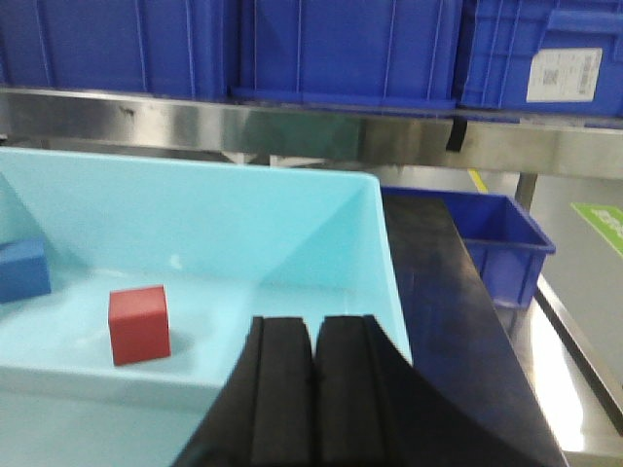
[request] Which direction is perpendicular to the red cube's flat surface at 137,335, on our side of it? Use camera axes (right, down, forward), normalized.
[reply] [0.39, 0.42, -0.82]
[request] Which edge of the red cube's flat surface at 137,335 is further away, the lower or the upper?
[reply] The lower edge.
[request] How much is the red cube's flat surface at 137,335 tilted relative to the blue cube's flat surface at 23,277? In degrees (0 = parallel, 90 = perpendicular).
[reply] 5 degrees.
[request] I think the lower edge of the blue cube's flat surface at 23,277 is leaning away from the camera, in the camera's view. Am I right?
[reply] Yes.
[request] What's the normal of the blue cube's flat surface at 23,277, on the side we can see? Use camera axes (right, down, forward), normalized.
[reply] [0.47, 0.38, -0.80]
